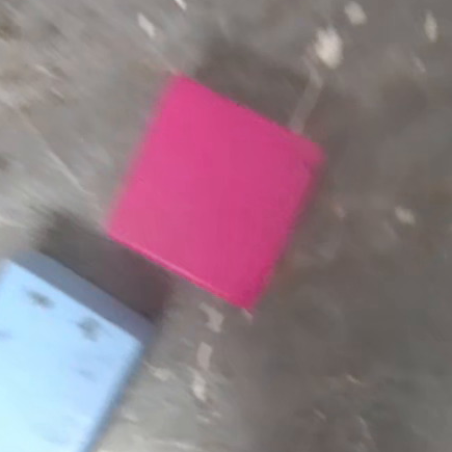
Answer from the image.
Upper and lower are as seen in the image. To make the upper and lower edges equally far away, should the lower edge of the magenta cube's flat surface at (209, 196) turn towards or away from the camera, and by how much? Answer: 0 deg.
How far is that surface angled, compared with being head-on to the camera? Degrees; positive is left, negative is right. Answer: 8
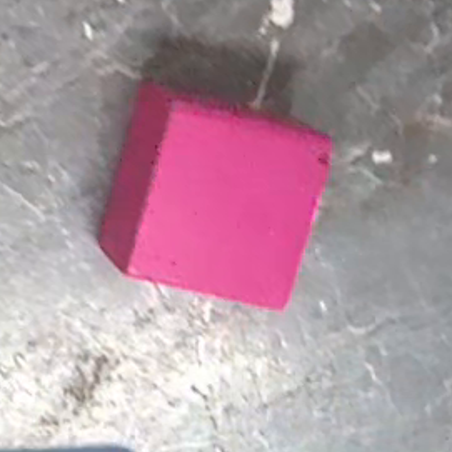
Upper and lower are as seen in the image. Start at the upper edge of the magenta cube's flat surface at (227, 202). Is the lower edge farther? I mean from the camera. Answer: Yes.
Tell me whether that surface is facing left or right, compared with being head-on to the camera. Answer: Right.
